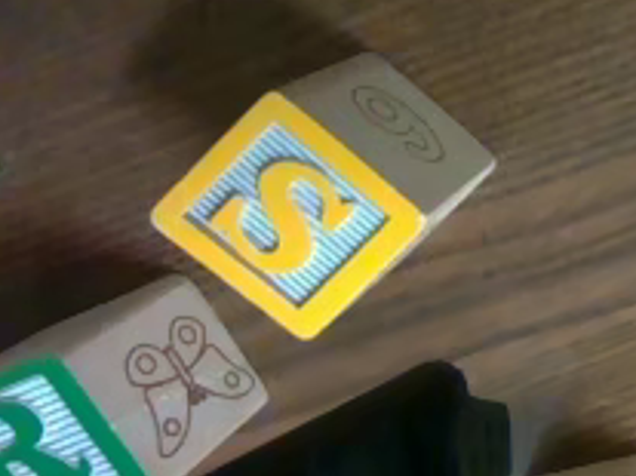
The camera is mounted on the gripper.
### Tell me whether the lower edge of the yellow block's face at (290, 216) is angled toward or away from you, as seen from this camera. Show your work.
Normal (right, down, forward): [-0.45, 0.36, -0.82]
Result: away

